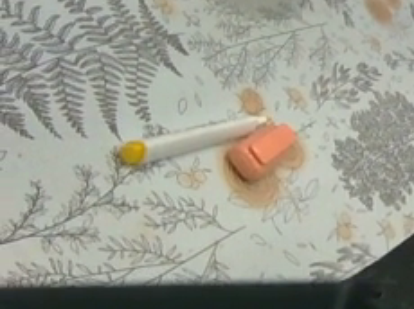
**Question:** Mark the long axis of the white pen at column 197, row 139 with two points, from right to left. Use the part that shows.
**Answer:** column 269, row 120 and column 119, row 158

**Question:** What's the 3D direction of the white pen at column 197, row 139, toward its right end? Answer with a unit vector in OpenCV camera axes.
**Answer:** [0.66, -0.19, 0.73]

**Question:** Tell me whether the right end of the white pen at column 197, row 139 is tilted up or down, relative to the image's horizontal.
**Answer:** up

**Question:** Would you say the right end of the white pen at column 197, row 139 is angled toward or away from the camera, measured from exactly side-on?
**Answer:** away from the camera

